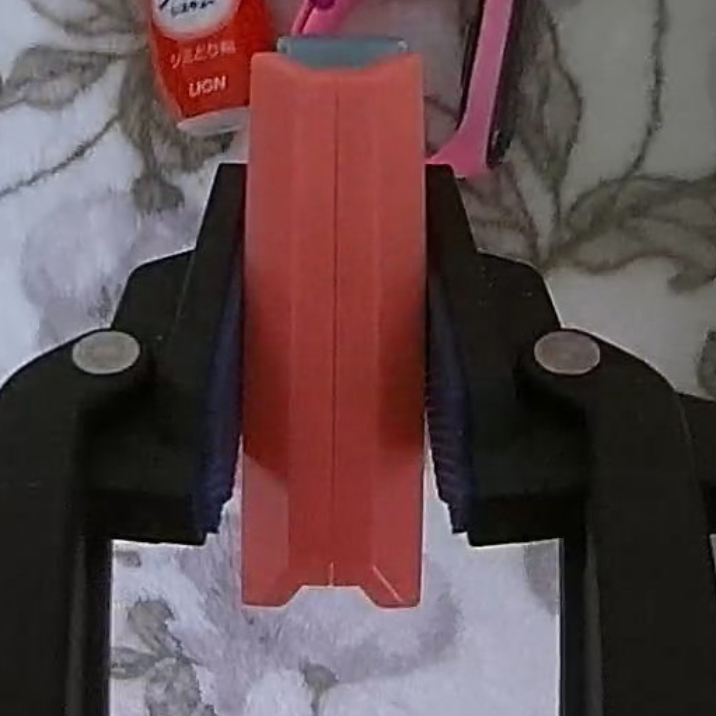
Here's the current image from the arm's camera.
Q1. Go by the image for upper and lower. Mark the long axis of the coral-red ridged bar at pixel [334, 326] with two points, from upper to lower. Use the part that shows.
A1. [335, 39] and [332, 609]

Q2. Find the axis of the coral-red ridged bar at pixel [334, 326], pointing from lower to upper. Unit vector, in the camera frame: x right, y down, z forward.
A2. x=0.00, y=-0.98, z=-0.18

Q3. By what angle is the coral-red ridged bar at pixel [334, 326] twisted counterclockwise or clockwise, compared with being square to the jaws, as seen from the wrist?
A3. 0 degrees.

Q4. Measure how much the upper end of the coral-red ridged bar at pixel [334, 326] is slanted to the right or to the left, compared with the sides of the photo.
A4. 0 degrees.

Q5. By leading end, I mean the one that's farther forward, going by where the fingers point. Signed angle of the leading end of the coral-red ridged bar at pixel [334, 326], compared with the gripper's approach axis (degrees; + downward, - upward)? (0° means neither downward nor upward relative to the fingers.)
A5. -59

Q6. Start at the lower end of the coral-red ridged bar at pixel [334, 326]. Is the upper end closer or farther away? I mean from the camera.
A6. Closer.

